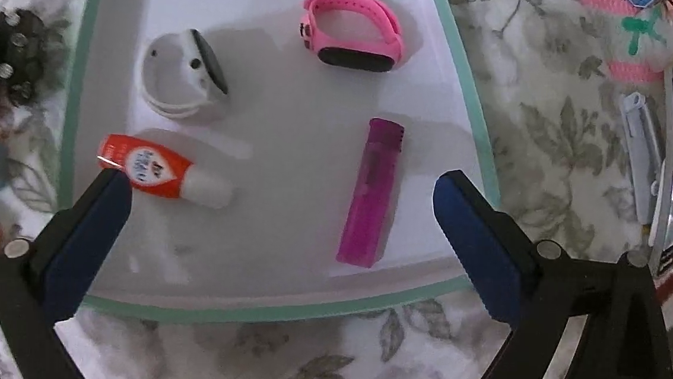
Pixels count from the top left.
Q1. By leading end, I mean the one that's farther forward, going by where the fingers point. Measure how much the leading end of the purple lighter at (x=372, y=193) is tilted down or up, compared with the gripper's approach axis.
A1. Up by 51 deg

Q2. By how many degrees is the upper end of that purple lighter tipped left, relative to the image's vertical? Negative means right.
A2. -14

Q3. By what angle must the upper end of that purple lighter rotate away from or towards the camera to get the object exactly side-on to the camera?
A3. Turn it towards the camera by 7 deg

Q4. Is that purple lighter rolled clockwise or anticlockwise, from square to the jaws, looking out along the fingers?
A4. Clockwise

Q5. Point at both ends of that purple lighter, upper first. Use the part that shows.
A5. (x=388, y=119) and (x=353, y=265)

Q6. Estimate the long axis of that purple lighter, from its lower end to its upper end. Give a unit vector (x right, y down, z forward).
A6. (0.24, -0.96, 0.11)

